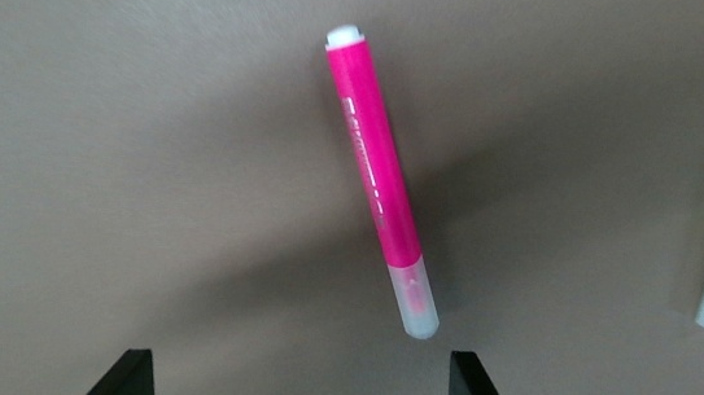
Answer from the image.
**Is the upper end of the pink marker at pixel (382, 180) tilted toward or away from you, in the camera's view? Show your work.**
Ends: upper (339, 27); lower (426, 338)
Axis, lower to upper (right, down, forward): [-0.27, -0.91, -0.33]
Result: toward

